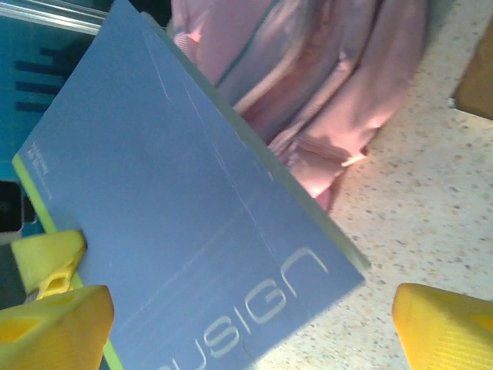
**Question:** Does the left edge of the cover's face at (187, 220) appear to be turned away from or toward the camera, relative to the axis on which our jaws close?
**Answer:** Away from the camera

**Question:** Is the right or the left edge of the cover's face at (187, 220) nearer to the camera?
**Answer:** The right edge

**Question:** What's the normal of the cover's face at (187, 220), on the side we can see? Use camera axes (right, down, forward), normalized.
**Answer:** [-0.45, -0.05, -0.89]

